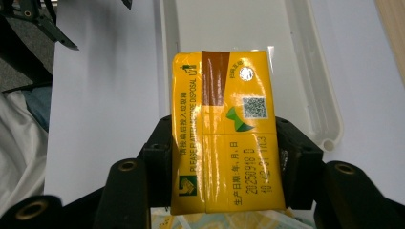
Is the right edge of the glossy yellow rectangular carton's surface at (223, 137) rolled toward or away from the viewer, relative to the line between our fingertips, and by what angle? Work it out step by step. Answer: Normal (right, down, forward): (-0.04, -0.22, -0.98)
Line between the fingertips: (1.00, 0.01, 0.01)
Result: 3° toward
